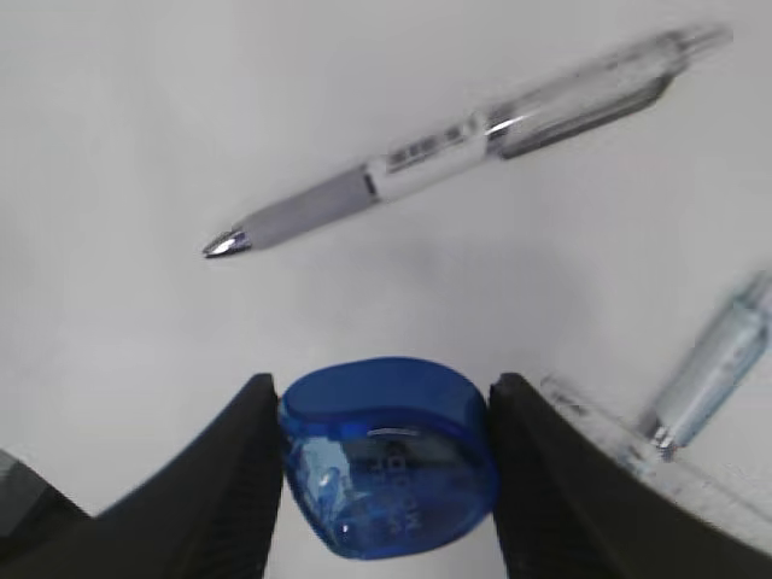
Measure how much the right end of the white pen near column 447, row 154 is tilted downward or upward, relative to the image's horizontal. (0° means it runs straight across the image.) up by 22°
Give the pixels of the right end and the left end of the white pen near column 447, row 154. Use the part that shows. column 732, row 37 and column 203, row 252
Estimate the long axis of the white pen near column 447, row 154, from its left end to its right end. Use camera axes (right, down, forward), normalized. [0.92, -0.34, -0.21]
